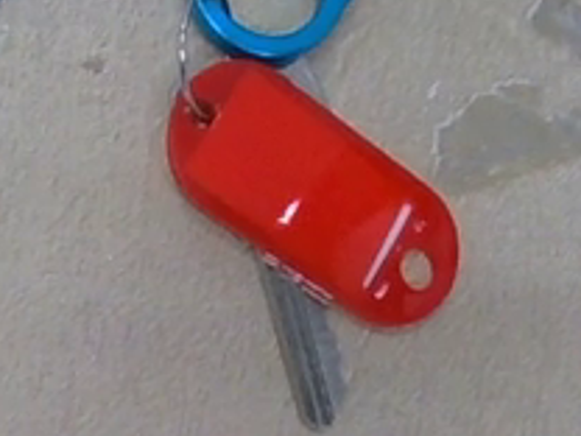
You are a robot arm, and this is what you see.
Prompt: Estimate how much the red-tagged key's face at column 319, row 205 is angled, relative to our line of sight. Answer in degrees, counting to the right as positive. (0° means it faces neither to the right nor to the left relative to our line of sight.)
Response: 25

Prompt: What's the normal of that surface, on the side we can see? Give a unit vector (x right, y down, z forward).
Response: (0.39, -0.09, -0.92)

